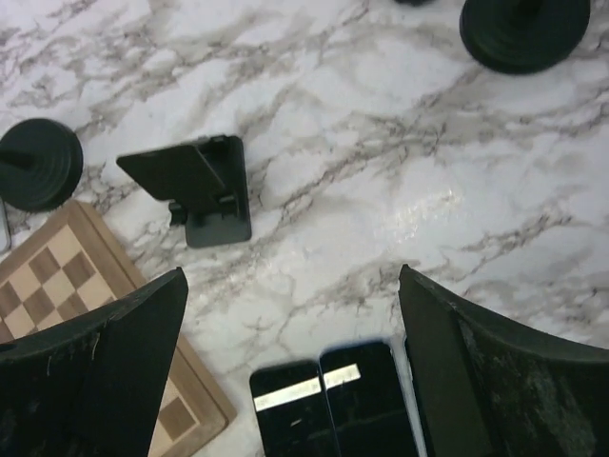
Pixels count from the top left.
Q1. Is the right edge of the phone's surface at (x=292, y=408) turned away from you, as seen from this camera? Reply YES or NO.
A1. NO

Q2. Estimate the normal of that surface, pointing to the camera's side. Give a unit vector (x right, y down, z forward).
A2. (-0.20, -0.09, -0.98)

